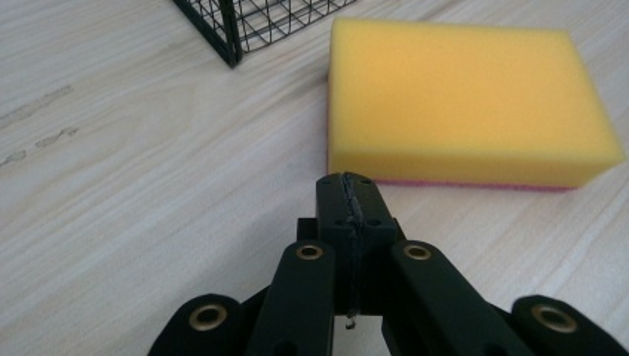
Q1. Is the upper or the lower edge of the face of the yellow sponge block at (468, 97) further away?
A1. The upper edge.

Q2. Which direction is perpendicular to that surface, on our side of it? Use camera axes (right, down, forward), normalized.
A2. (0.02, -0.42, -0.91)

